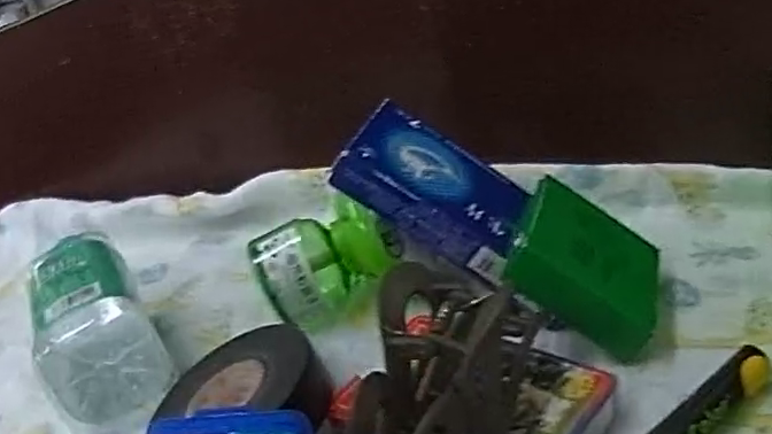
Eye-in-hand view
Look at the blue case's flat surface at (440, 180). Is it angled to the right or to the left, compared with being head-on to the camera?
to the right

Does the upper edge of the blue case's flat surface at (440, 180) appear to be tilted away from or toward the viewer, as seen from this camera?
away from the viewer

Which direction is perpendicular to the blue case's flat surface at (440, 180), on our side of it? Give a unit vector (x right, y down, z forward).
(0.45, -0.66, -0.61)

